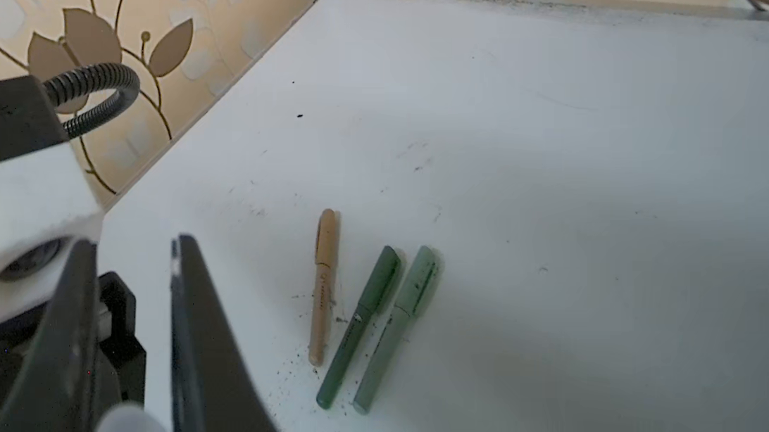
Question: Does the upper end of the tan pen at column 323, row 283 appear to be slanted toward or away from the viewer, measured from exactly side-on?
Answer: Away.

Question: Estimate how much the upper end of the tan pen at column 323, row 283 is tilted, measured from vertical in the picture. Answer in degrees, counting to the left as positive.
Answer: -5

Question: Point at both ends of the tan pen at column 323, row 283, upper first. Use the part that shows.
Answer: column 329, row 209 and column 316, row 366

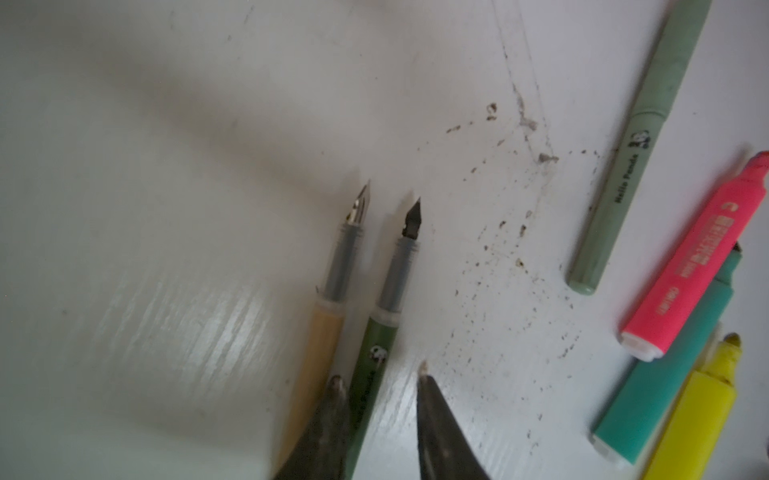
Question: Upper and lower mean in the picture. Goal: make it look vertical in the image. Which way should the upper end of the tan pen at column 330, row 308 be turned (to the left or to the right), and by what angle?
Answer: Turn it left by 15 deg.

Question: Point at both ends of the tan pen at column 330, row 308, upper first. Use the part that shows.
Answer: column 364, row 182 and column 285, row 472

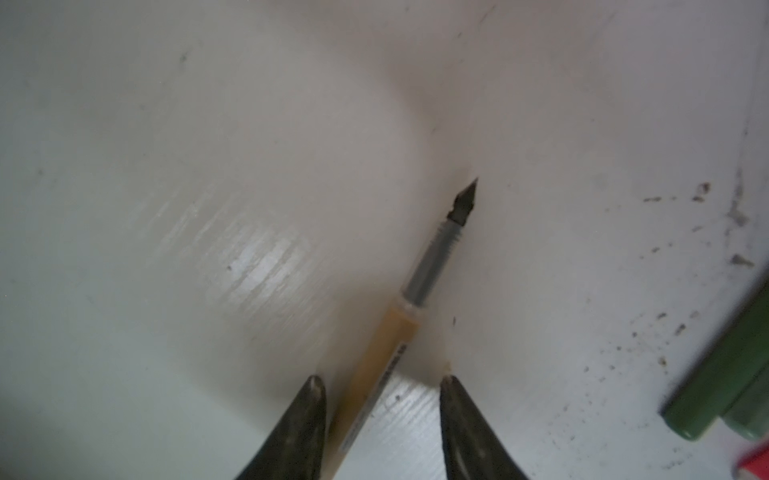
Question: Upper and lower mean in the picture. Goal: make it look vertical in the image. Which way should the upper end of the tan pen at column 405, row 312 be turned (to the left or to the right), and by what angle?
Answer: Turn it left by 28 deg.

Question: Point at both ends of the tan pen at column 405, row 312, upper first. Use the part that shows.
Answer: column 477, row 178 and column 318, row 475

